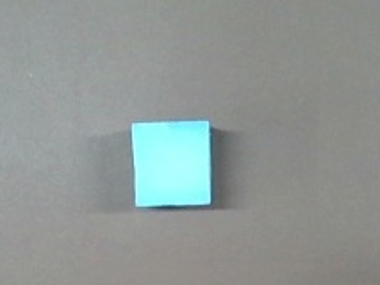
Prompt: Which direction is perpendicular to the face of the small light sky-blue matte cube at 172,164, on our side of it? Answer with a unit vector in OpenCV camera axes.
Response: x=0.03, y=0.03, z=-1.00

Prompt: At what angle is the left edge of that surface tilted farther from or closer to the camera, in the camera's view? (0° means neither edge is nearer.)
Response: 1 deg closer

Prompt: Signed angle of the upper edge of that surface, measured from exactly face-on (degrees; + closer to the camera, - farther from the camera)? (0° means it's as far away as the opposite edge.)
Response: 3

